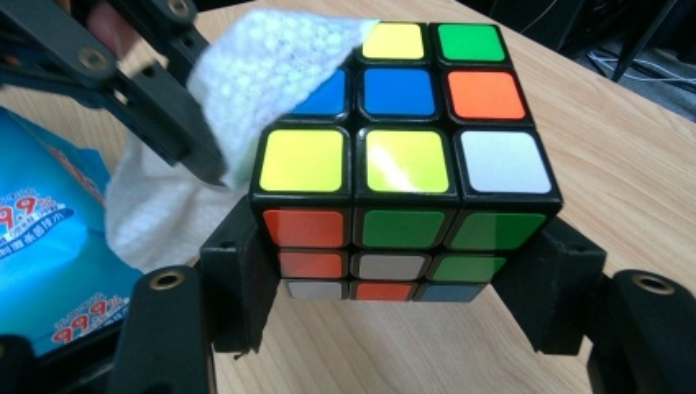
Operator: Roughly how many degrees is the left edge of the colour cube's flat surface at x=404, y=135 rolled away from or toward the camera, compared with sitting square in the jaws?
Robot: 0 degrees.
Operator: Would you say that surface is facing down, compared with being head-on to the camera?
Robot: No.
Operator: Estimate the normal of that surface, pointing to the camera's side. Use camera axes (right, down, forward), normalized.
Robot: [0.00, -0.54, -0.84]
